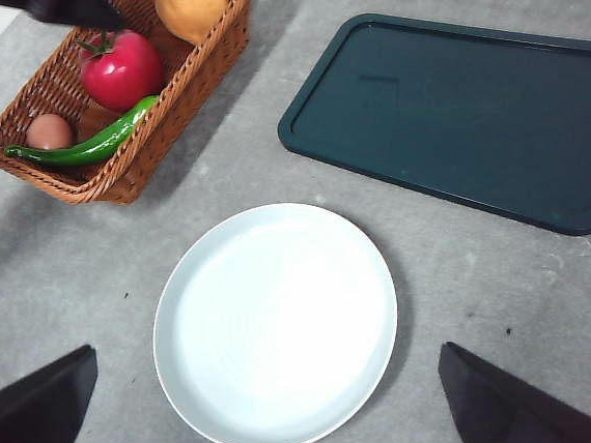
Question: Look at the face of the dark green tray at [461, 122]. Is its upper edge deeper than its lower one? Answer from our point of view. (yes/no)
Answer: yes

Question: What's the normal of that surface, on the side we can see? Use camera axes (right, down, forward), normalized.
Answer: x=-0.27, y=-0.49, z=-0.83

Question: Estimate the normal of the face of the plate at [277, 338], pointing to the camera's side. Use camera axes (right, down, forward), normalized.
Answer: x=-0.27, y=-0.48, z=-0.83

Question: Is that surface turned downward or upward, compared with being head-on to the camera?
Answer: upward

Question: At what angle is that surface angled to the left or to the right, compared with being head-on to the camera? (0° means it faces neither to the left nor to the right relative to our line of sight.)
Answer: 18° to the left

